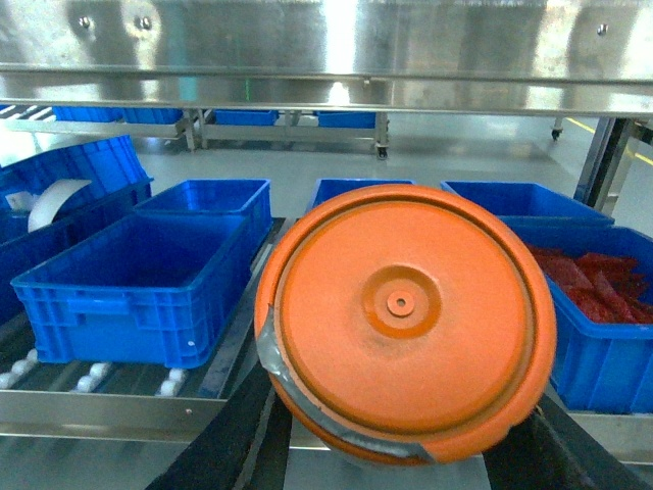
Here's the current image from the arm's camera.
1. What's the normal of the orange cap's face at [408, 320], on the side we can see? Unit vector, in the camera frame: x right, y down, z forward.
(-0.06, -0.23, -0.97)
